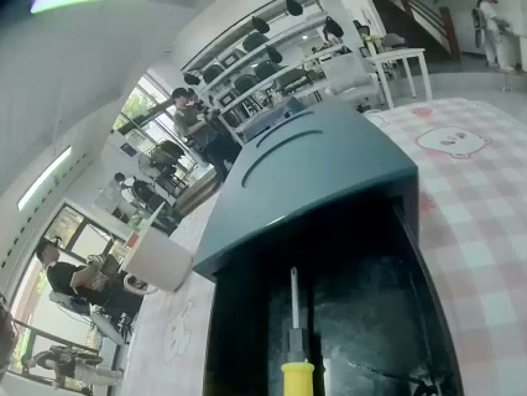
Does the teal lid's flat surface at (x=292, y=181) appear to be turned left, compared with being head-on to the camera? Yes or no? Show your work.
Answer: Normal (right, down, forward): (-0.59, -0.71, -0.39)
Result: yes
